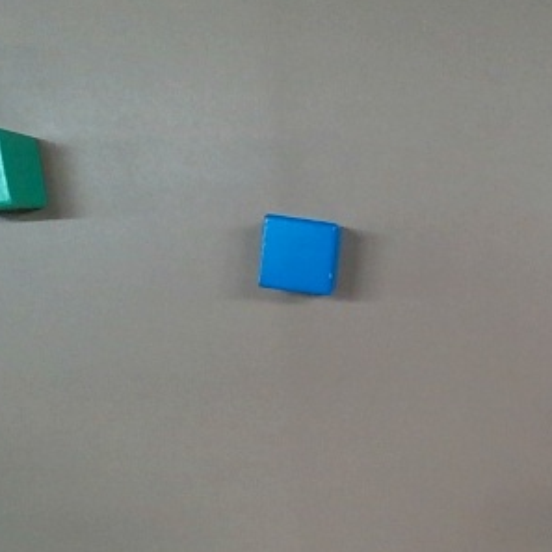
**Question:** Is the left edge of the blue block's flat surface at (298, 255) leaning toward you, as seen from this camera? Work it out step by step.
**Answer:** Normal (right, down, forward): [-0.18, 0.08, -0.98]
Result: No.

